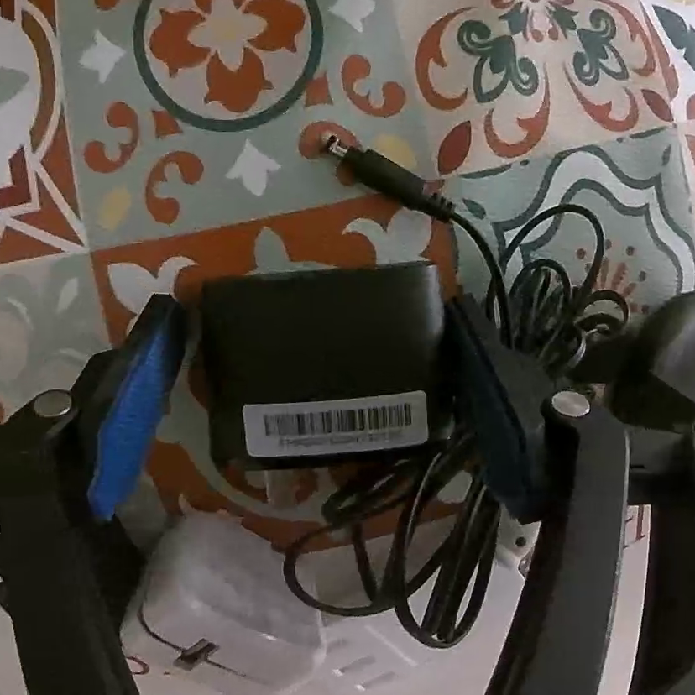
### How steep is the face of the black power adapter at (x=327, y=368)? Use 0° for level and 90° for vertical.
13 degrees.

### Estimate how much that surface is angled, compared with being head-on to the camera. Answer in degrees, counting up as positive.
-6

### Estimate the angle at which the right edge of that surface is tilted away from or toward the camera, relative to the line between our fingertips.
Toward by 3 degrees.

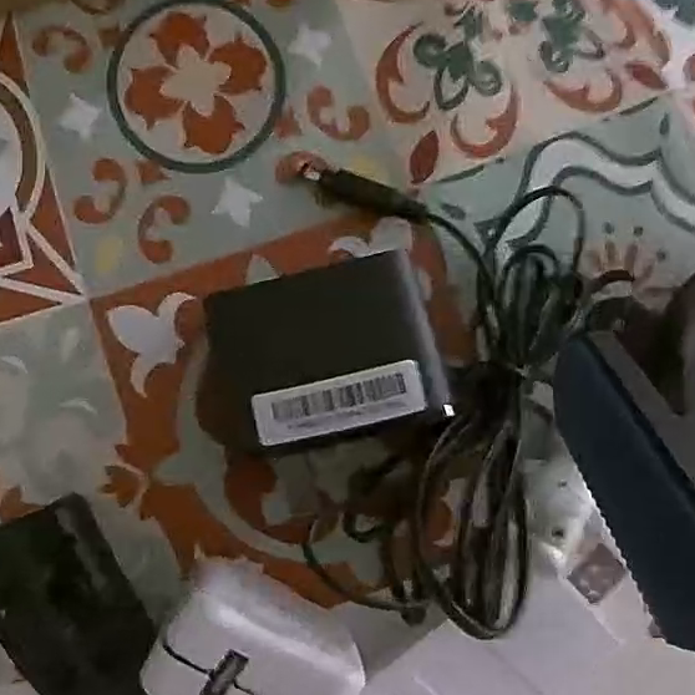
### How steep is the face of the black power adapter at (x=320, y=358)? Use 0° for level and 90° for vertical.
10 degrees.

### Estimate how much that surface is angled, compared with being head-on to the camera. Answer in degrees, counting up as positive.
6

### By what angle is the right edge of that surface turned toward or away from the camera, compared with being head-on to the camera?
Toward by 4 degrees.

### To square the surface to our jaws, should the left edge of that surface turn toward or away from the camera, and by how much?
Turn it toward the camera by 9 degrees.

